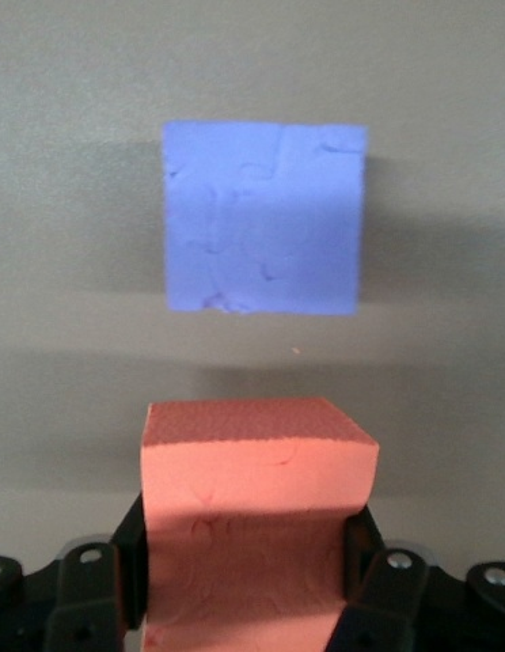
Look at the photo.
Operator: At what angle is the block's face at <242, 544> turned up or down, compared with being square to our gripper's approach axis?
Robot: down by 4 degrees
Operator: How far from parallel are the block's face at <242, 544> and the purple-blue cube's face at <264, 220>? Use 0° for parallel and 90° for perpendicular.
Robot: 9 degrees
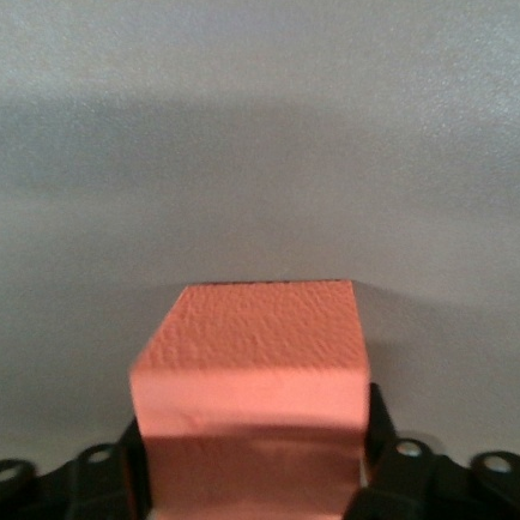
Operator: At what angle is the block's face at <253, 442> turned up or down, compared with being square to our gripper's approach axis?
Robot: down by 8 degrees
